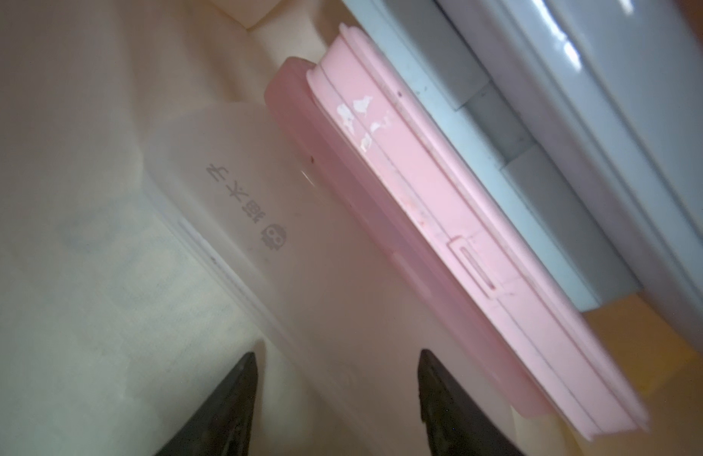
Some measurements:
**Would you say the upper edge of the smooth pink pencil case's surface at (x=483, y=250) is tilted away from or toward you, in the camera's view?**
Toward.

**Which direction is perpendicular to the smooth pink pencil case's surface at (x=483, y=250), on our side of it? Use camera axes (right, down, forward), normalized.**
(-0.21, 0.35, -0.91)

